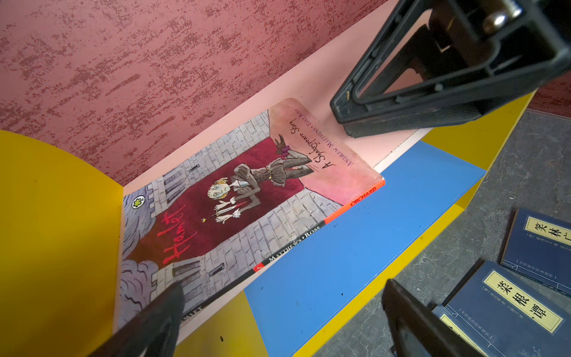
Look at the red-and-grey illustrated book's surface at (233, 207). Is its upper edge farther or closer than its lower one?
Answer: farther
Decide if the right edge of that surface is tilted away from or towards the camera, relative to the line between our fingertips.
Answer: towards
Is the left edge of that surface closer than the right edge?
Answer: no
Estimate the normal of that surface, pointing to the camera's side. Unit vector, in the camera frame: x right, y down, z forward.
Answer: (-0.31, -0.62, -0.72)
